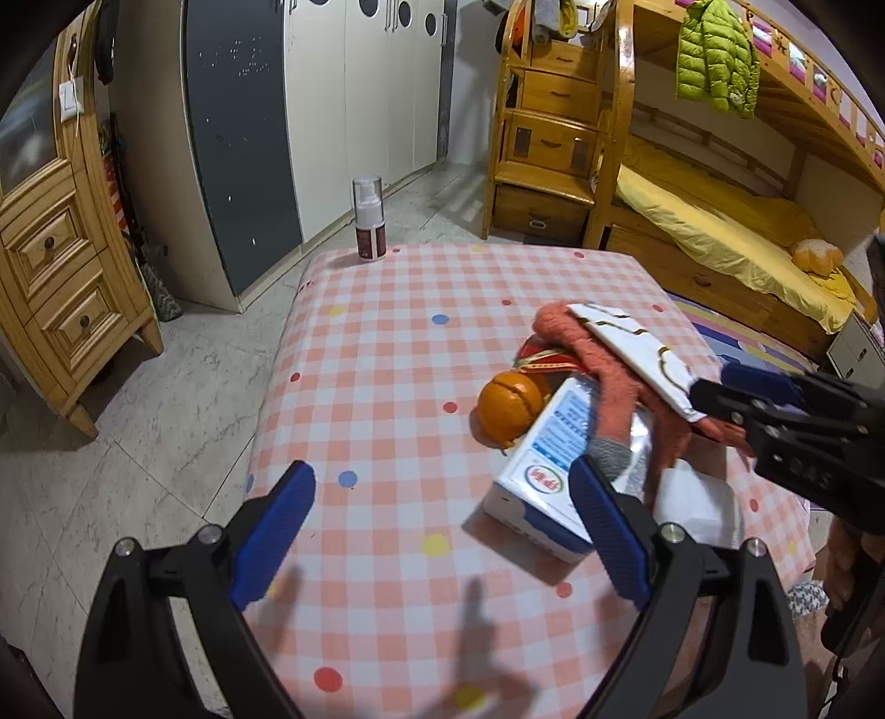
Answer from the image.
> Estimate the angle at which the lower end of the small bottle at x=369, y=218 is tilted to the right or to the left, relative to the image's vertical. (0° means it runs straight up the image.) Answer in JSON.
{"direction": "right", "degrees": 5}
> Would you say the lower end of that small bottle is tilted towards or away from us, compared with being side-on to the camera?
away
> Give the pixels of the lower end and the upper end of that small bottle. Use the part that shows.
x=373, y=260 and x=366, y=176
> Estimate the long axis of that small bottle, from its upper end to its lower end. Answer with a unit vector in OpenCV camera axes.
[0.01, 0.81, 0.58]
